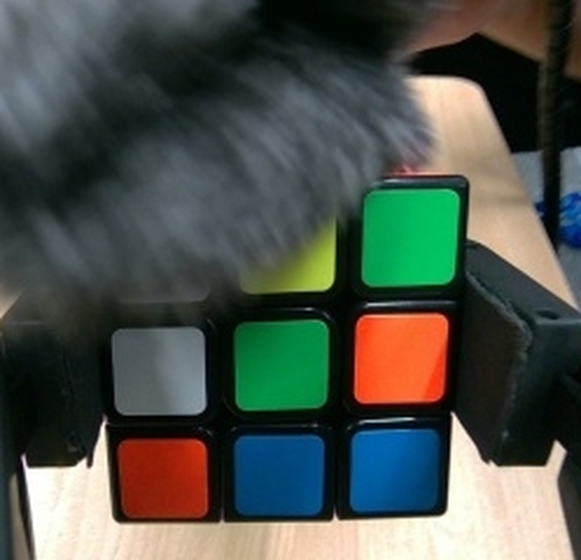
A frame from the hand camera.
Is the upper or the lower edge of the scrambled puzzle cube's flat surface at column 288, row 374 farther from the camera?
The lower edge.

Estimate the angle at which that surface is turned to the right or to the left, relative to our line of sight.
To the right by 7 degrees.

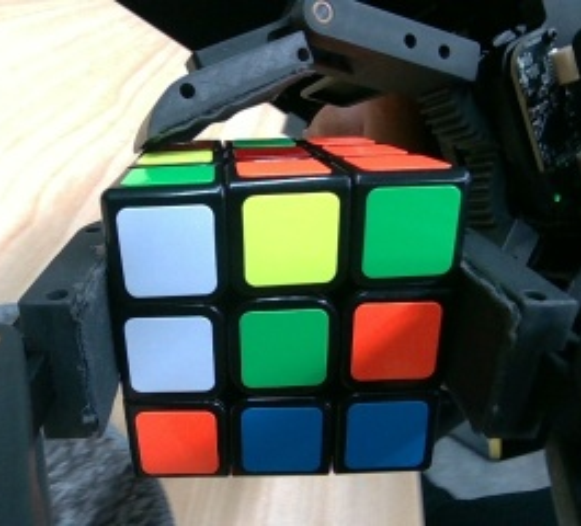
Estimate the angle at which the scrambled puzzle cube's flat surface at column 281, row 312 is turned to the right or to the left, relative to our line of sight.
To the right by 6 degrees.

